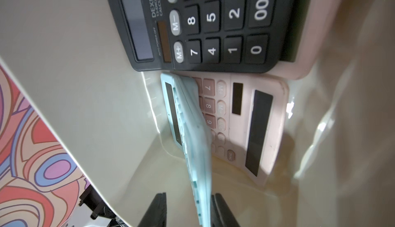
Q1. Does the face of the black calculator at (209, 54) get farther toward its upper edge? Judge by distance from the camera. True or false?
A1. false

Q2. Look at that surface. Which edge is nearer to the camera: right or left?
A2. right

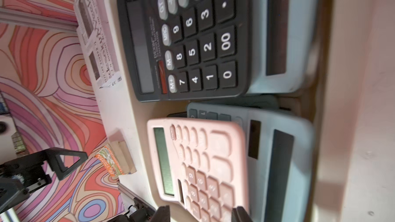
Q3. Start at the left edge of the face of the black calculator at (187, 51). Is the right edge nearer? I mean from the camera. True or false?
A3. true

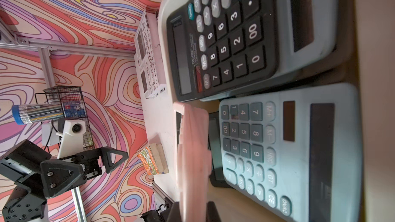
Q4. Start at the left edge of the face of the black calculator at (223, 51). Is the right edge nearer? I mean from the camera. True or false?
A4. true

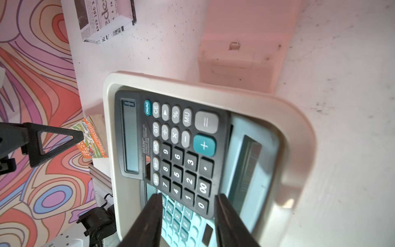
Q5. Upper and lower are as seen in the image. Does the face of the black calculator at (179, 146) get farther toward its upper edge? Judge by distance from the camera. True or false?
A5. false

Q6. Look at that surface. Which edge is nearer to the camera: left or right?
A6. right

